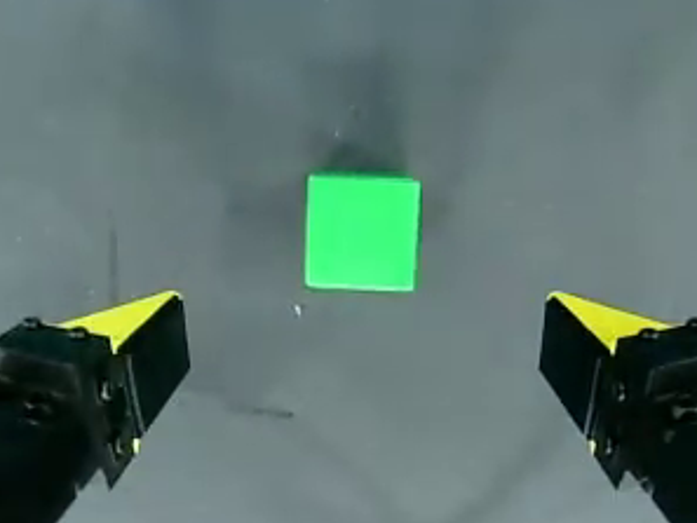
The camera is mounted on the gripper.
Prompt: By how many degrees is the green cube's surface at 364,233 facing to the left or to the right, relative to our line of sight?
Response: To the left by 1 deg

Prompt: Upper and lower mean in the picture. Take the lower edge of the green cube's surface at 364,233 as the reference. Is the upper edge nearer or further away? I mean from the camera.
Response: Nearer

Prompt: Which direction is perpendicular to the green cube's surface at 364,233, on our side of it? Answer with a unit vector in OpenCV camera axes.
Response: x=-0.04, y=0.21, z=-0.98

